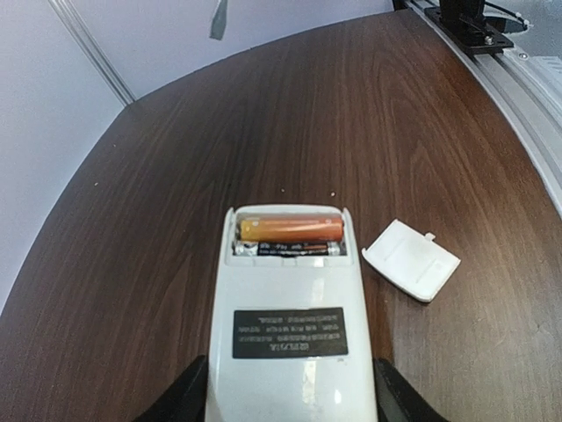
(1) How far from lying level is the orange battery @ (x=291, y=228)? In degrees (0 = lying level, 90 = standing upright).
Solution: 20 degrees.
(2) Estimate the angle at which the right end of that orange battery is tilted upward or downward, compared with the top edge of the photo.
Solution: 2 degrees up.
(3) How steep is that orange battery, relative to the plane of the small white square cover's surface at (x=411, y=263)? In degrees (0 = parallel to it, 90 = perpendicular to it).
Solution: 16 degrees.
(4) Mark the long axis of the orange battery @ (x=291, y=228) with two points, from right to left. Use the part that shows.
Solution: (x=343, y=226) and (x=240, y=230)
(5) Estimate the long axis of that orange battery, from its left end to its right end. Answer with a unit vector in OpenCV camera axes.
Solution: x=1.00, y=-0.03, z=-0.02
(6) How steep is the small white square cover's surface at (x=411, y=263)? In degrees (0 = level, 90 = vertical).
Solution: 4 degrees.
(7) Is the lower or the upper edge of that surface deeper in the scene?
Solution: Upper.
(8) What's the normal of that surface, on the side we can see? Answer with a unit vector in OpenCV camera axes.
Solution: x=-0.32, y=-0.64, z=-0.70
